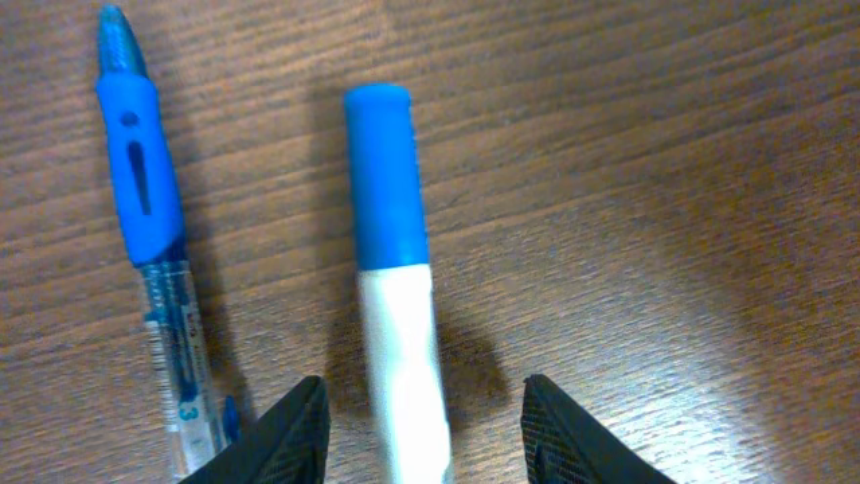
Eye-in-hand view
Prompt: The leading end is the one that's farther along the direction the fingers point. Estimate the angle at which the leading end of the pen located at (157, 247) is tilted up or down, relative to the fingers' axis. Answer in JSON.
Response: {"direction": "up", "degrees": 64}

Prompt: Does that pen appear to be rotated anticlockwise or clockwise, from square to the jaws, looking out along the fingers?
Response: Anticlockwise

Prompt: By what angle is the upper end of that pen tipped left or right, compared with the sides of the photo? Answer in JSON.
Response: {"direction": "left", "degrees": 10}

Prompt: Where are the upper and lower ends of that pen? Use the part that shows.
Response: (113, 6) and (199, 471)

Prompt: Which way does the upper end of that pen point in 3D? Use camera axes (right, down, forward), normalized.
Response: [-0.18, -0.98, -0.01]

